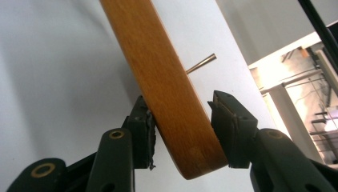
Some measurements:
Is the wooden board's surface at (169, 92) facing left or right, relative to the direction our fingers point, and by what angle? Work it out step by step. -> Normal (right, down, forward): [0.02, -0.08, -1.00]
Fingers: [0.00, -0.31, 0.95]
Result: 1 degree right.
